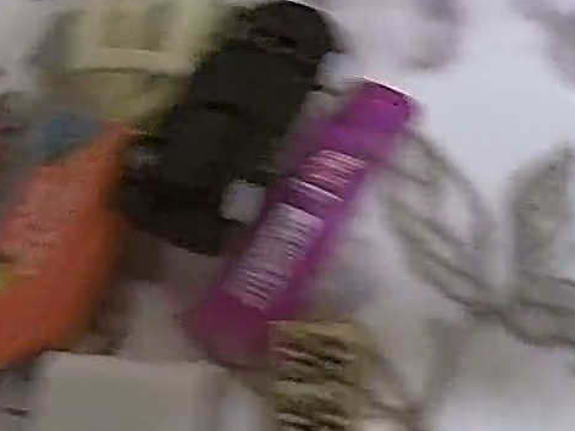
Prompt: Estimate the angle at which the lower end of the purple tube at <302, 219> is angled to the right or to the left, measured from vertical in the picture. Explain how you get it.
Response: Ends: lower <221, 359>; upper <387, 82>
Result: 31° to the left

